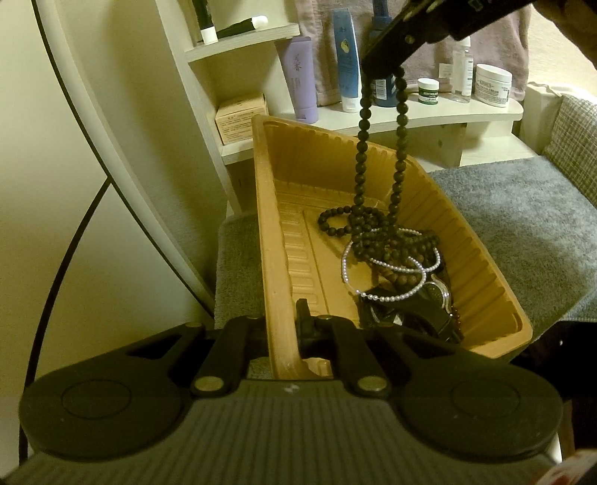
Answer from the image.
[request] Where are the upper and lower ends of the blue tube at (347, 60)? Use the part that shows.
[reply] (340, 8) and (352, 113)
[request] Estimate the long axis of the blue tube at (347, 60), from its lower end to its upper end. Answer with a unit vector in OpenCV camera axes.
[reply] [-0.15, -0.73, -0.67]
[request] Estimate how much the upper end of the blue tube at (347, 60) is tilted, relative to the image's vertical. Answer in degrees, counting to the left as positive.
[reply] 7
